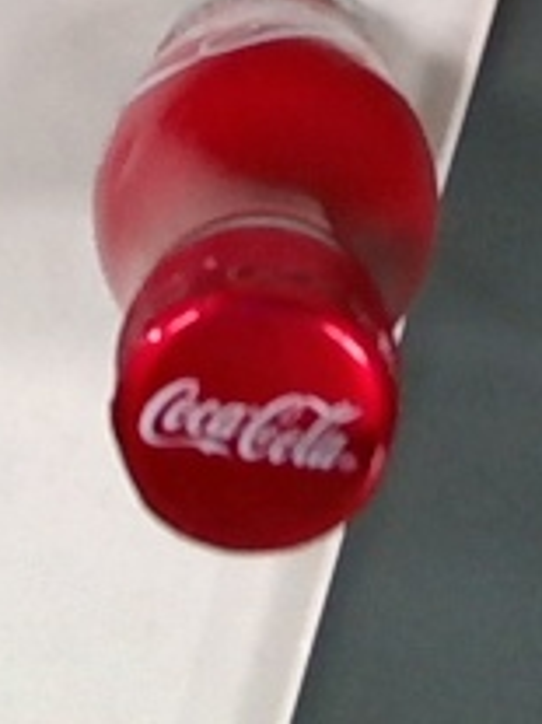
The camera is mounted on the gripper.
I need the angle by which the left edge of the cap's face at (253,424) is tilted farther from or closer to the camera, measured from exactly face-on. 1° farther.
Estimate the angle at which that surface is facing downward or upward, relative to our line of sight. 35° down.
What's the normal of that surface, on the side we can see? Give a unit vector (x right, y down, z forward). x=-0.01, y=0.54, z=-0.84
